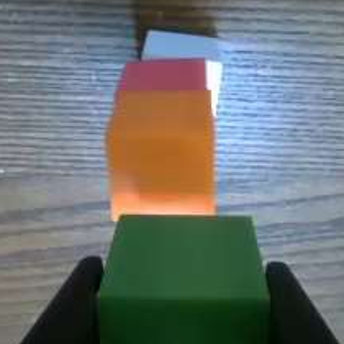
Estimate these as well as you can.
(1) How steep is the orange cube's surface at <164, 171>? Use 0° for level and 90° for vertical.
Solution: 6°
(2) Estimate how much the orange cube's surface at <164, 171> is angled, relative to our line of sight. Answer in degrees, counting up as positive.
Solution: -25
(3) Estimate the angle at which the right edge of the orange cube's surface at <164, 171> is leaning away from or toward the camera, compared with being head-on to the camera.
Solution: 6° toward
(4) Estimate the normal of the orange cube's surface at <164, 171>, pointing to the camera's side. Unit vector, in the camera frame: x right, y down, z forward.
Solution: x=-0.08, y=0.43, z=-0.90
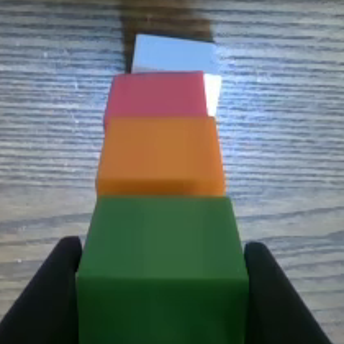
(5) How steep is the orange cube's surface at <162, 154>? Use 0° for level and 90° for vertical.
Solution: 85°
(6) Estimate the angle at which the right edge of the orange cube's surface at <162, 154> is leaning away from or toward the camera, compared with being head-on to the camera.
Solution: 5° toward
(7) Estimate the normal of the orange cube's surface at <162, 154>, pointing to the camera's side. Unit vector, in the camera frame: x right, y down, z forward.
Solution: x=-0.04, y=-0.78, z=-0.62
